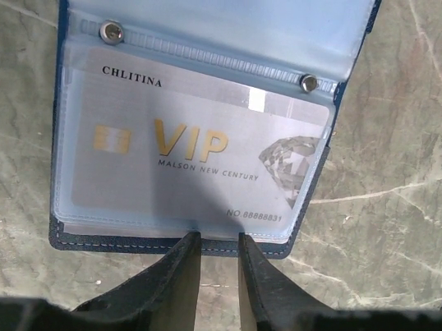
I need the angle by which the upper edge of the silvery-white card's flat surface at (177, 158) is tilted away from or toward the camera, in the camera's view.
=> 21 degrees toward
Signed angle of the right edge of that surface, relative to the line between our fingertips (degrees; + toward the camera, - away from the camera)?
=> -16
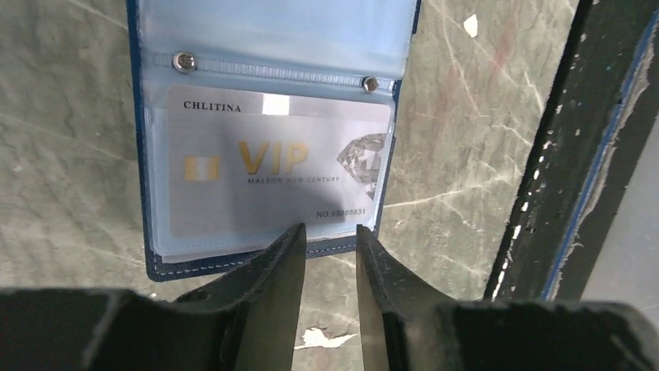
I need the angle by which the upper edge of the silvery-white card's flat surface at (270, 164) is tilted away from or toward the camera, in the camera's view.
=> 17 degrees toward
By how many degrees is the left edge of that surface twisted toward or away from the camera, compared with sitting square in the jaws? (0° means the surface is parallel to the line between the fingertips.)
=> 28 degrees toward
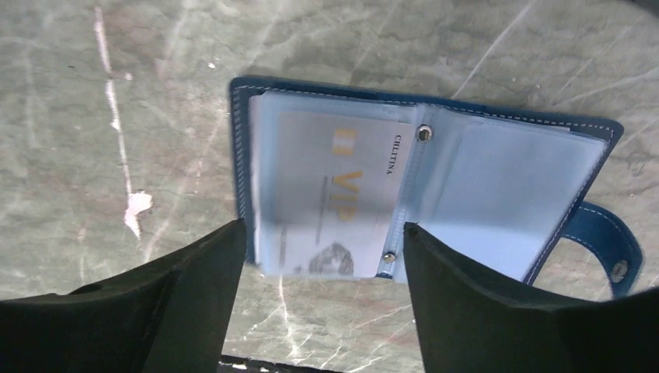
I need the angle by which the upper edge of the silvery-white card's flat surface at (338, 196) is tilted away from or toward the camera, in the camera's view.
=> 33 degrees toward
